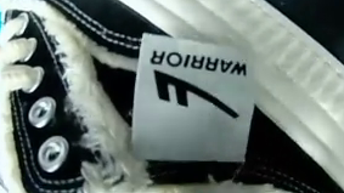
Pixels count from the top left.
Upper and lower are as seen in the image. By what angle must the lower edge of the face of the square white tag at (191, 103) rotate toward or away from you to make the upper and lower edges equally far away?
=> turn it away from me by 3 degrees
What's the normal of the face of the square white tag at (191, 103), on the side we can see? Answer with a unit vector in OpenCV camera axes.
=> x=0.02, y=-0.08, z=-1.00
